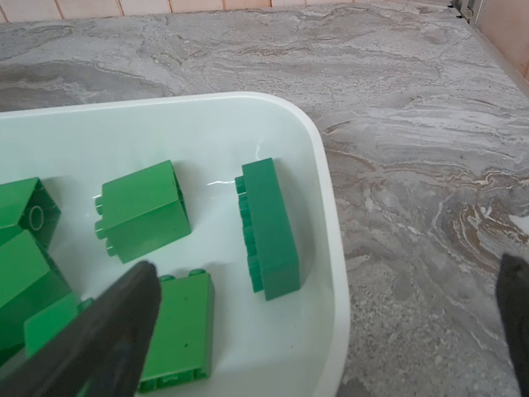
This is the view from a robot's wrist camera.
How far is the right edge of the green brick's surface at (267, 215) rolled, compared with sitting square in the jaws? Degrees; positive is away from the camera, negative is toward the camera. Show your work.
Normal (right, down, forward): x=-0.15, y=-0.55, z=-0.82
Line between the fingertips: x=0.99, y=0.02, z=-0.15
Result: -2
